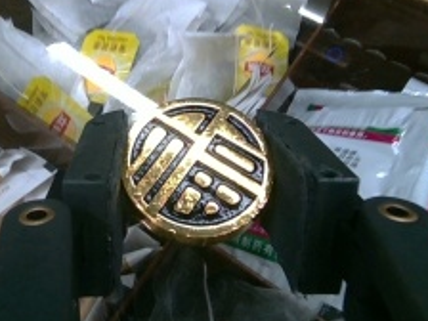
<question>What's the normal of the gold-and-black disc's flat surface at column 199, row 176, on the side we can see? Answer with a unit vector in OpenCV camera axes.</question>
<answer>x=0.07, y=-0.43, z=-0.90</answer>
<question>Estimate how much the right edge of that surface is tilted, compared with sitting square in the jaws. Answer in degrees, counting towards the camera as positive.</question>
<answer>4</answer>
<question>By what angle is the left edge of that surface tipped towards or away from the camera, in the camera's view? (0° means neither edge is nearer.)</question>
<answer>towards by 3 deg</answer>
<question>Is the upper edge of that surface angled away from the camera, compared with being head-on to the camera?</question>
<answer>yep</answer>
